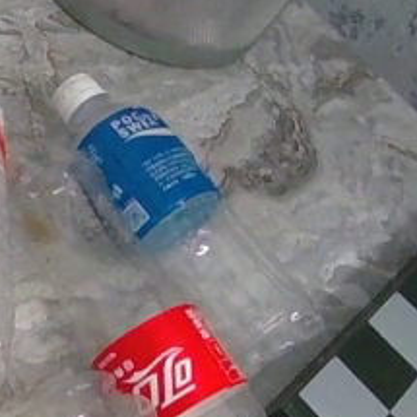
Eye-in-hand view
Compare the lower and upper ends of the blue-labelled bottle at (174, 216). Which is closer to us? Lower.
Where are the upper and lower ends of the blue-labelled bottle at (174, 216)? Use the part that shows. (62, 84) and (290, 353)
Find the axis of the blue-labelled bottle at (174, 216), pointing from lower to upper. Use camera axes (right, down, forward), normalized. [-0.63, -0.74, 0.26]
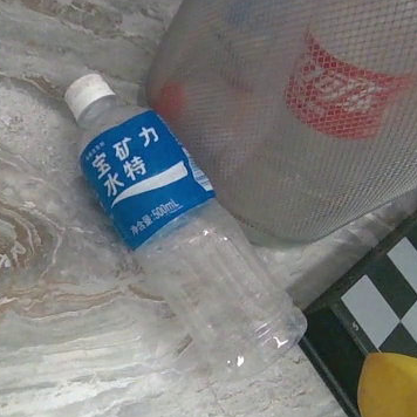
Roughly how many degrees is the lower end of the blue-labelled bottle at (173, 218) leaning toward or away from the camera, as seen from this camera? Toward by 4 deg.
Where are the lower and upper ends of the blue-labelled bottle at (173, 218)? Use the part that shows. (269, 364) and (79, 78)
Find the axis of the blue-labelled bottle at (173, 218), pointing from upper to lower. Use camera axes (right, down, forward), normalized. [0.56, 0.83, -0.05]
